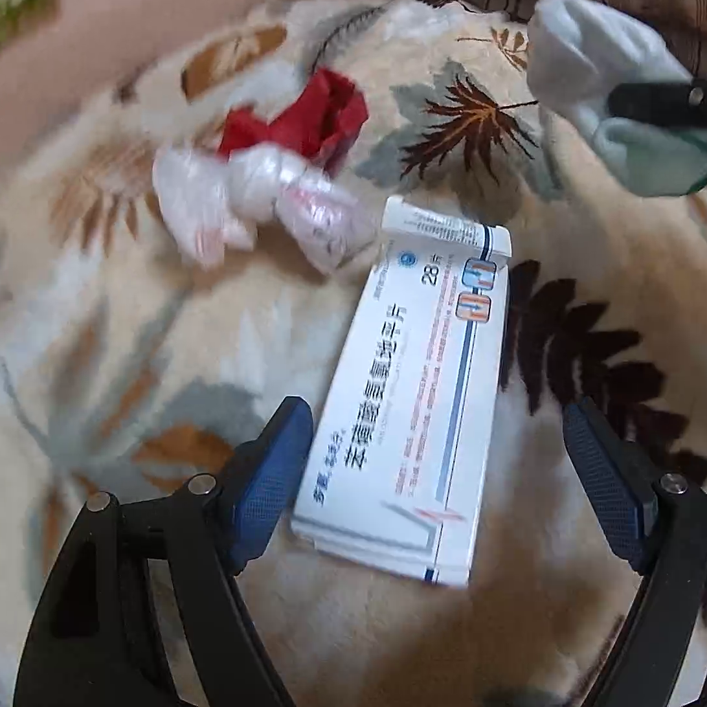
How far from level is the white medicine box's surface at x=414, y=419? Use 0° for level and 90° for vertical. 1 degree
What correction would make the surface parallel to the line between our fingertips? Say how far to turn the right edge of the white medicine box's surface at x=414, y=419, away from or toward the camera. turn it 3 degrees toward the camera
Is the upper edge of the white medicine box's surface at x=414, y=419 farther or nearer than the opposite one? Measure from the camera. farther
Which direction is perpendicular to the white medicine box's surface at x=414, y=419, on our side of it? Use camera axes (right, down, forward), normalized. x=-0.11, y=-0.45, z=-0.89
